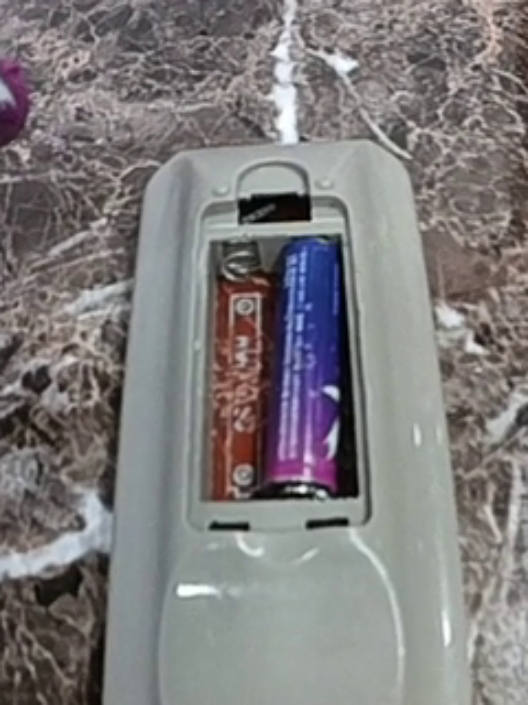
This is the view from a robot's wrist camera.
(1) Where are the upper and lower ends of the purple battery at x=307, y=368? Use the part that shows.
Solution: x=315, y=238 and x=299, y=498
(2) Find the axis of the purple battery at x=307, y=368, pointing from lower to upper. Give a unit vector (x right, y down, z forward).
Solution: x=0.08, y=-0.83, z=0.55
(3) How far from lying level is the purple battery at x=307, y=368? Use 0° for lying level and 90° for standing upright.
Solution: 2 deg
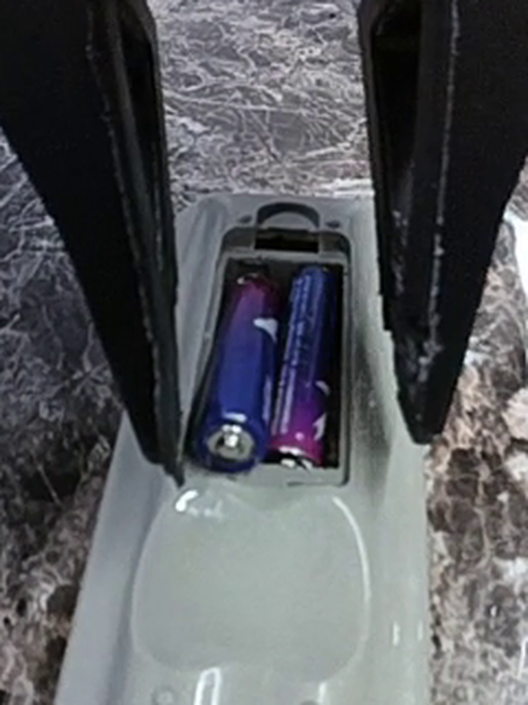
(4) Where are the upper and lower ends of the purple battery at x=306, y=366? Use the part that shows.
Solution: x=315, y=268 and x=295, y=464
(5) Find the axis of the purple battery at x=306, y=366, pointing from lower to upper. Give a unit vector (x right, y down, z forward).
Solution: x=0.12, y=-0.74, z=0.66
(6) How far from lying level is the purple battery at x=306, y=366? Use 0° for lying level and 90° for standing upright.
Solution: 2 deg
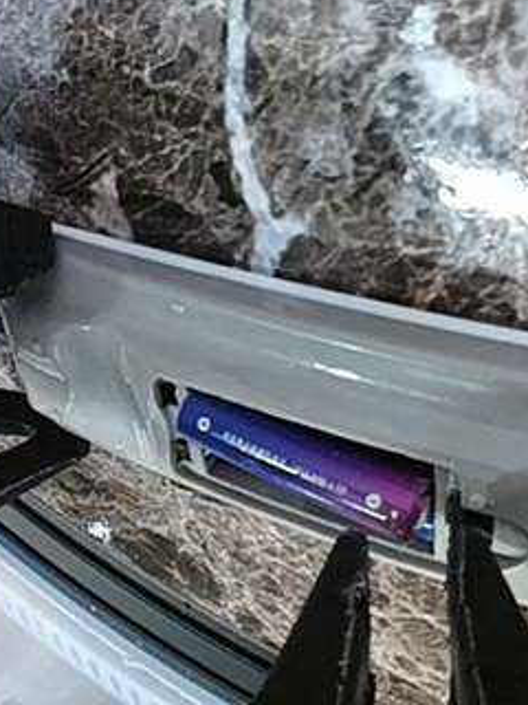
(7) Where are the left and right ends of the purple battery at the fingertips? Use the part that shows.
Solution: x=179, y=409 and x=440, y=514
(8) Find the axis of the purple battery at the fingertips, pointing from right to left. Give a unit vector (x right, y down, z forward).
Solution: x=-0.86, y=-0.32, z=0.41
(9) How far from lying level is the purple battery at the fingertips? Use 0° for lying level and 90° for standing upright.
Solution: 3 deg
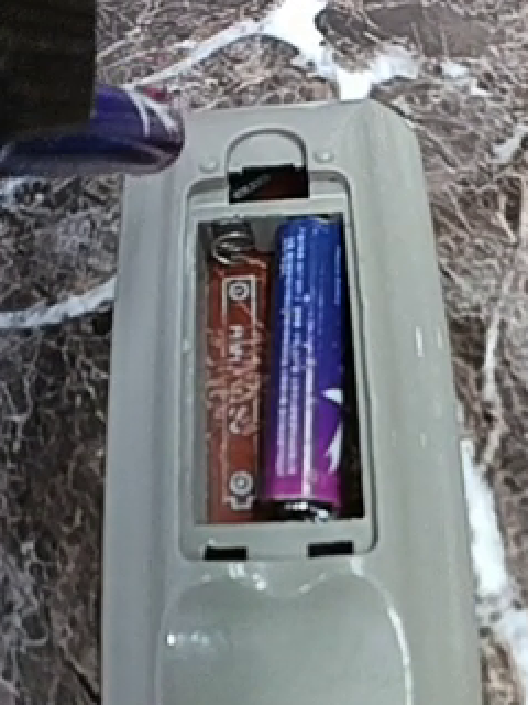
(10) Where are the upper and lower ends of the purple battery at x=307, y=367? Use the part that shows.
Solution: x=308, y=217 and x=304, y=517
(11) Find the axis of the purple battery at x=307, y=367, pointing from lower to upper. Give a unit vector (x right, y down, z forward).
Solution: x=0.03, y=-0.91, z=0.42
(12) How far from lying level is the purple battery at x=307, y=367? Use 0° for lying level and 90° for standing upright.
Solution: 0 deg
